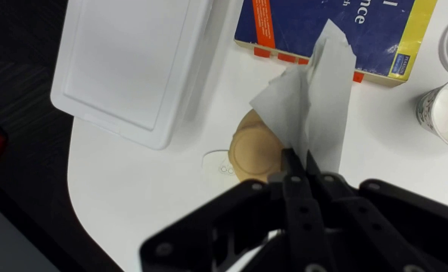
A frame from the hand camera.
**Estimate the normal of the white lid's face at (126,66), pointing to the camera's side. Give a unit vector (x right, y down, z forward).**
x=-0.35, y=0.11, z=-0.93

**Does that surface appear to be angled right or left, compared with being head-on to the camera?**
Left

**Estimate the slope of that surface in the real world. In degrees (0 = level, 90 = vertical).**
2 degrees

